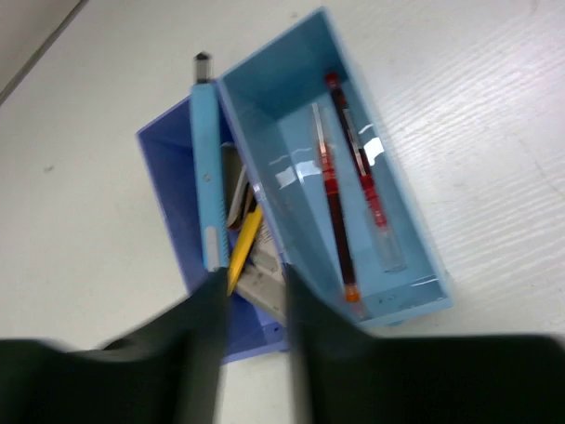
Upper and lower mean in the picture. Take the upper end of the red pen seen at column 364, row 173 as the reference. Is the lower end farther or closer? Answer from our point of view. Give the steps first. Ends: lower column 397, row 270; upper column 330, row 73
Axis, upper to lower (right, down, forward): (0.30, 0.95, -0.11)
Result: Closer
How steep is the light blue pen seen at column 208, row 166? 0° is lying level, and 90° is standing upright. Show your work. Ends: upper column 200, row 52; lower column 216, row 270
Axis, lower to upper (right, down, forward): (-0.02, -0.97, -0.25)
Up: (-0.42, -0.01, -0.91)
Result: 14 degrees
